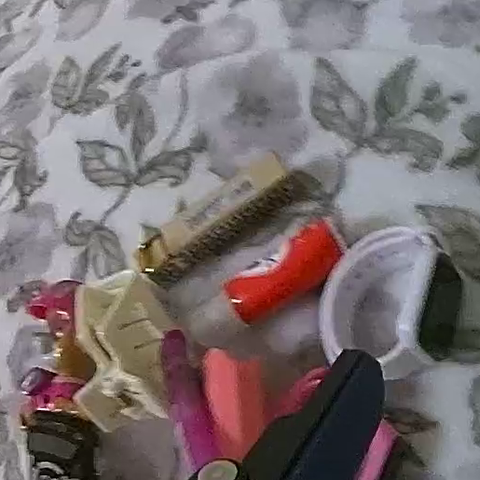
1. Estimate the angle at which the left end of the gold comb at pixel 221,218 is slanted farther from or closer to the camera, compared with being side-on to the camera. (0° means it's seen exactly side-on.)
Farther by 7 deg.
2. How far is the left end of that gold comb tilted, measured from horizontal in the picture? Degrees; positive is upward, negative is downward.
-34
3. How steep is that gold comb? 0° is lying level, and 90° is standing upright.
1 deg.
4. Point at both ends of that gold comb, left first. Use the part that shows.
137,276 and 309,162
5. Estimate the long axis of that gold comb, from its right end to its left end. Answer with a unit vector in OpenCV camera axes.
[-0.85, 0.52, 0.11]
